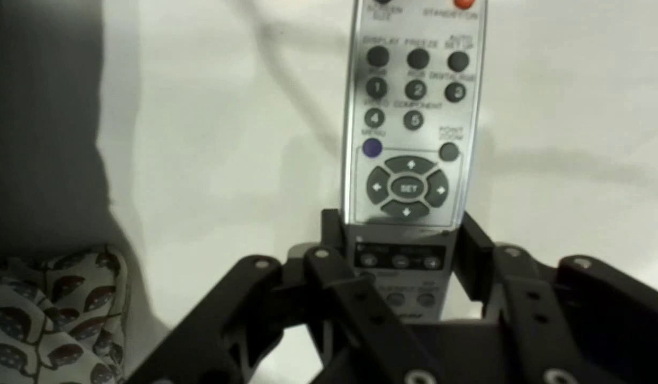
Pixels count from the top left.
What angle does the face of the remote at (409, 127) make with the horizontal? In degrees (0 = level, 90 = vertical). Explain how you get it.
Normal (right, down, forward): x=0.02, y=0.16, z=-0.99
Up: x=0.04, y=0.17, z=-0.99
Result: 1 degree
